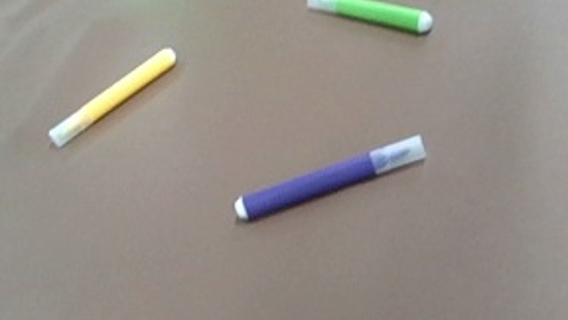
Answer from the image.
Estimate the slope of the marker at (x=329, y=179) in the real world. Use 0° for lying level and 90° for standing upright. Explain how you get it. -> Ends: right (x=424, y=146); left (x=235, y=211)
Axis, left to right (right, down, forward): [0.94, -0.33, -0.03]
Up: [-0.30, -0.73, -0.61]
Result: 1 deg
